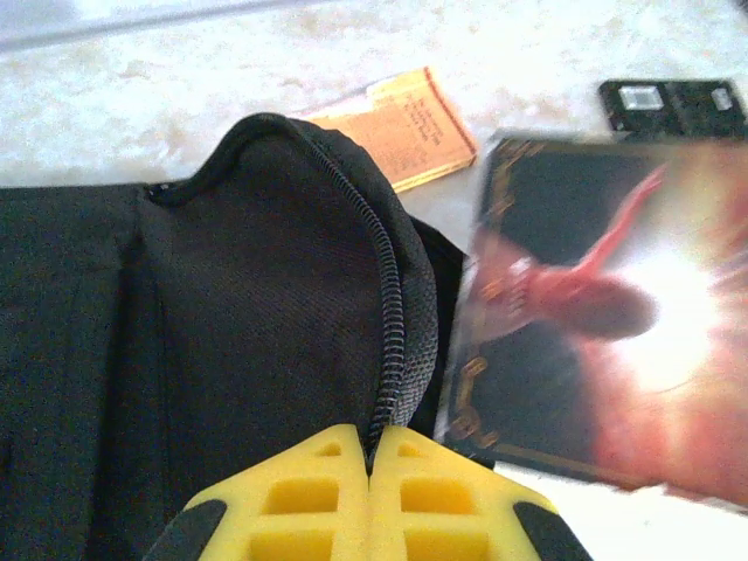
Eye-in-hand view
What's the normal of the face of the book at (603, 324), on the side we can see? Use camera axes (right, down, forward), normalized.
(-0.26, -0.18, -0.95)
